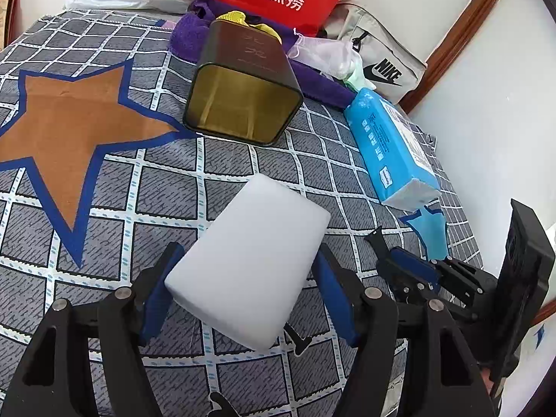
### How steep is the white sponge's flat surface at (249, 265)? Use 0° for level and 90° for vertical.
13 degrees

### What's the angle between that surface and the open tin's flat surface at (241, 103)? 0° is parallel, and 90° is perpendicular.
84 degrees

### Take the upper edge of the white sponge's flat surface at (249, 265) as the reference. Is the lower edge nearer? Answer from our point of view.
yes

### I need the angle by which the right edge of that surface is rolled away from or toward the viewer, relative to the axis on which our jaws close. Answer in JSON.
{"direction": "away", "degrees": 10}

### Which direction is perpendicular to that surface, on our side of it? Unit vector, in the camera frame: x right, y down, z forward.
x=0.29, y=-0.56, z=-0.78

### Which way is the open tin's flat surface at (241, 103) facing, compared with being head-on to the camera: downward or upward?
down

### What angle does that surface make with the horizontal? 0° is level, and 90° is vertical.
90 degrees

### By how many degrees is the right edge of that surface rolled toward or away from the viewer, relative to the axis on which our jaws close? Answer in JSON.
{"direction": "away", "degrees": 3}

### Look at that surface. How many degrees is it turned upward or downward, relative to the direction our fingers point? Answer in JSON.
{"direction": "down", "degrees": 41}

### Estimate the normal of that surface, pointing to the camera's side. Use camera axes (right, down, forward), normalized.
x=0.11, y=0.88, z=-0.46

